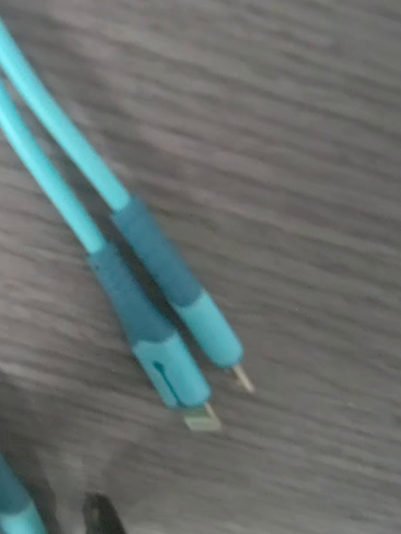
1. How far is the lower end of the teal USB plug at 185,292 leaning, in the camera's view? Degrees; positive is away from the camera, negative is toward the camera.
22
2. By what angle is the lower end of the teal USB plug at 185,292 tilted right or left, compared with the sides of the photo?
right by 35 deg
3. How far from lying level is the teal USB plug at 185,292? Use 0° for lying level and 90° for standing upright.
3 deg
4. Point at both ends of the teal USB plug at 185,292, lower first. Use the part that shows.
253,390 and 124,203
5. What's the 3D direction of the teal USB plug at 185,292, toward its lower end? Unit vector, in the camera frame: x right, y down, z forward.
[0.54, 0.77, 0.34]
